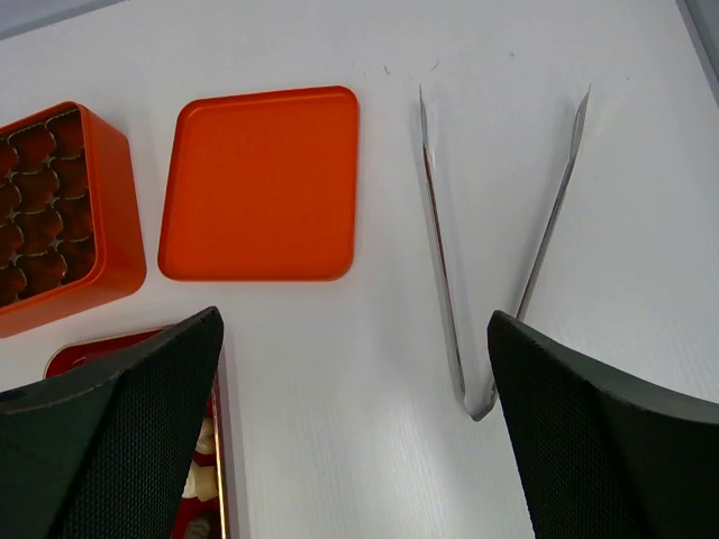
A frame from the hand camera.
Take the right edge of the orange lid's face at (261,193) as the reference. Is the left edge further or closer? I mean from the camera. Further
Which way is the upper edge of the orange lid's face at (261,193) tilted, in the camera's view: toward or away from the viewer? Away
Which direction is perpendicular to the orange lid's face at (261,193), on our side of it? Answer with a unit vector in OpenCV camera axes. x=-0.20, y=-0.22, z=-0.96
